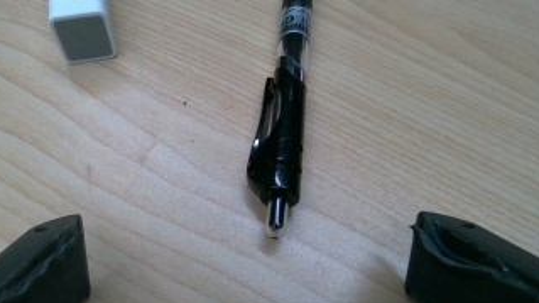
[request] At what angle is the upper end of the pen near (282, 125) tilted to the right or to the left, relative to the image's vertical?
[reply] 7 degrees right
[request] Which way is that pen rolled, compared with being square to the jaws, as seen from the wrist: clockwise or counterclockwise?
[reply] CW
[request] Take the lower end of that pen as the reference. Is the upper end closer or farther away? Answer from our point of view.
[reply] Farther away
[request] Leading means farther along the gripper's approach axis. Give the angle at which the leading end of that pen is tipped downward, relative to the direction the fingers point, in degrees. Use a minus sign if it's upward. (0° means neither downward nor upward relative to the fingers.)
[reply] -48
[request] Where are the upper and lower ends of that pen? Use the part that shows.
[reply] (297, 0) and (268, 235)
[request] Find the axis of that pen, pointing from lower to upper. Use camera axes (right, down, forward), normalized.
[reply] [0.10, -0.84, 0.54]
